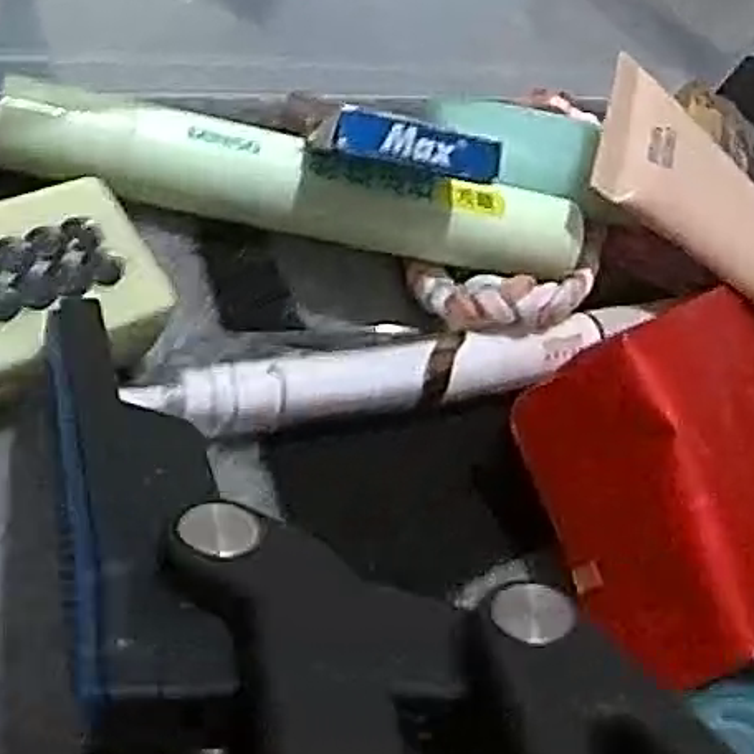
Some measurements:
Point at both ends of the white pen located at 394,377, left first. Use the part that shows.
122,413 and 661,324

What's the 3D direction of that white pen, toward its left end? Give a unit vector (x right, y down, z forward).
[-0.85, 0.11, -0.52]

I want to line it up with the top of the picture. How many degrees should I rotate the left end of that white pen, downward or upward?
turn it up by 9°

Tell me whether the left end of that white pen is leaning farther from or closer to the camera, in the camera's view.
closer

